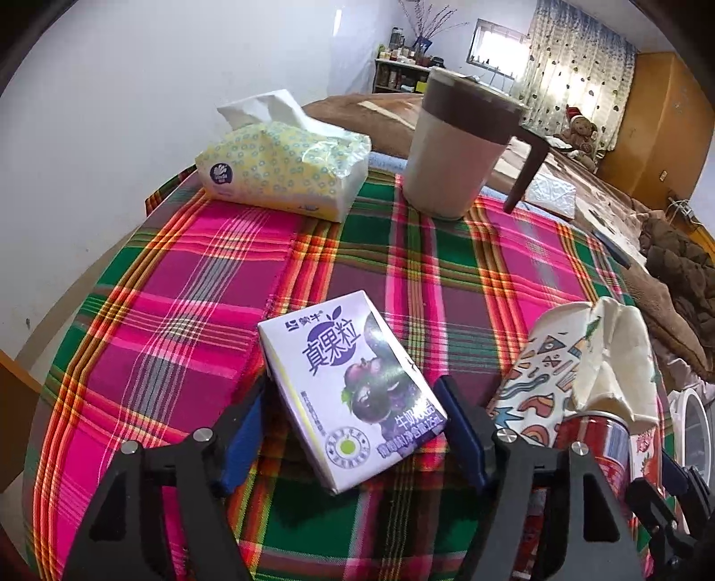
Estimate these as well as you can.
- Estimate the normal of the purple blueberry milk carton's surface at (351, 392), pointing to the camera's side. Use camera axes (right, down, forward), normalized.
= (0.13, -0.62, -0.77)
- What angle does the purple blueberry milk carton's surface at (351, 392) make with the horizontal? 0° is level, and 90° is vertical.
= 2 degrees
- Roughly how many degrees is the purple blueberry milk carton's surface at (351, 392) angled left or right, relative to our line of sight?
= right by 7 degrees
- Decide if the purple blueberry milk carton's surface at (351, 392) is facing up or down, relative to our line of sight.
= up
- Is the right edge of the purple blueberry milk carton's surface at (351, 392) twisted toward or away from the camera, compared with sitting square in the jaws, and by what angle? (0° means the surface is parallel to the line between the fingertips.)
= away by 6 degrees
